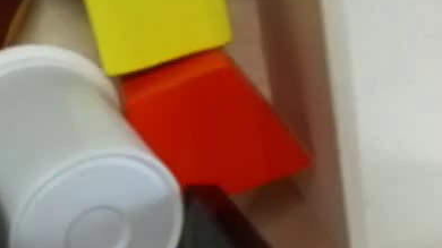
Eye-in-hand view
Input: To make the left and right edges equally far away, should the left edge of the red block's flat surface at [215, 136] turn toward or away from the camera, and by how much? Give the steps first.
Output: Normal (right, down, forward): [0.26, 0.23, -0.94]
Result: turn it 15° away from the camera
